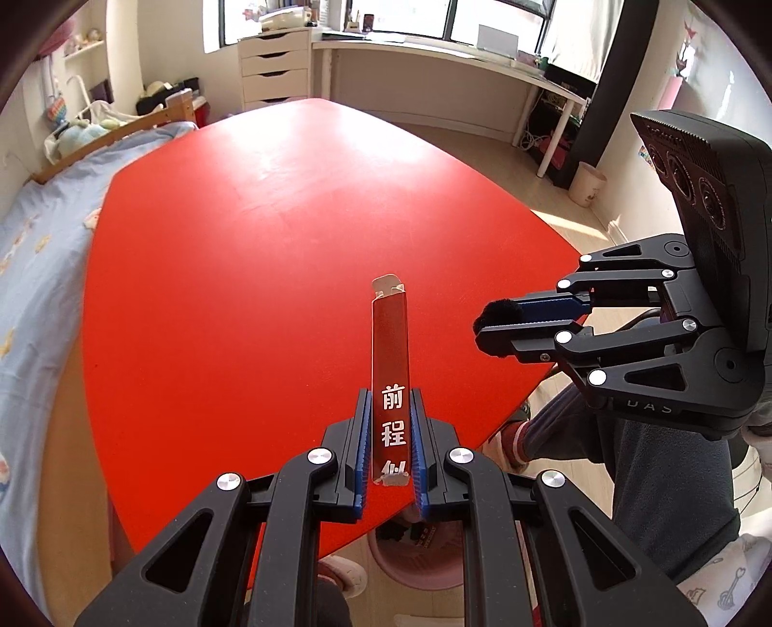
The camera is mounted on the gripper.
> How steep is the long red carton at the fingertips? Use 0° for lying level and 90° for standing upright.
6°
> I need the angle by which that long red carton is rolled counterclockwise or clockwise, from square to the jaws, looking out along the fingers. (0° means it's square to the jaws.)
0°
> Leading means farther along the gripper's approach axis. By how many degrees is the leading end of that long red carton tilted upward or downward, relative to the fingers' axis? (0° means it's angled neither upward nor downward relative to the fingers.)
48° up
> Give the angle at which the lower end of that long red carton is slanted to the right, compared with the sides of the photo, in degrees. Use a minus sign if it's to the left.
0
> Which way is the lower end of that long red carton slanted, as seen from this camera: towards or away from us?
towards
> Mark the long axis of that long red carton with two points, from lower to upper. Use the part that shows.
(392, 487) and (390, 274)
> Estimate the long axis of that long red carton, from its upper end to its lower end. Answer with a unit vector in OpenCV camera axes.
(0.00, 0.87, -0.49)
